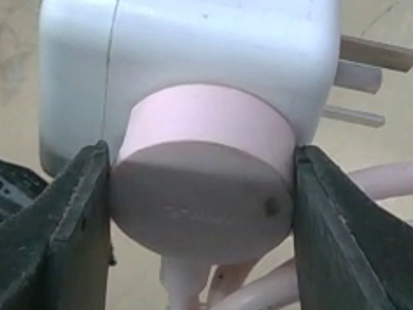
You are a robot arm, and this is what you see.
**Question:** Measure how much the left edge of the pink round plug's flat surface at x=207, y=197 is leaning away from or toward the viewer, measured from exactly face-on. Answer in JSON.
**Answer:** {"direction": "away", "degrees": 4}

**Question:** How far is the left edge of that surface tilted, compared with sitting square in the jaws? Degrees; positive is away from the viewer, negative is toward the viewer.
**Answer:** 2

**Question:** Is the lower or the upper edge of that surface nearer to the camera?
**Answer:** upper

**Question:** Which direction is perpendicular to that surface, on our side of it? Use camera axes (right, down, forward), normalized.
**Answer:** (-0.05, 0.67, -0.74)

